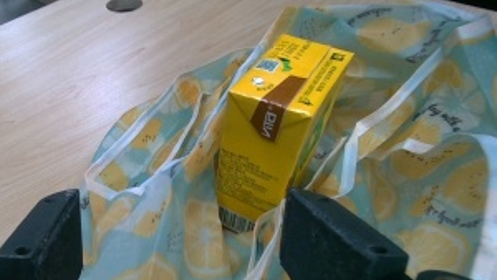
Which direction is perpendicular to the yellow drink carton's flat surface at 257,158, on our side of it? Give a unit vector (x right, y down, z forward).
x=-0.40, y=0.54, z=-0.74

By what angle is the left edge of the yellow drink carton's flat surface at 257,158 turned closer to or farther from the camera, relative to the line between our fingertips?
35 degrees farther from the camera.

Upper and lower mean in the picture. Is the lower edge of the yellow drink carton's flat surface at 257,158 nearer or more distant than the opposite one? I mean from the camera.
More distant.

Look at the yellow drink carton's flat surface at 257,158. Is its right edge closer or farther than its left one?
Closer.

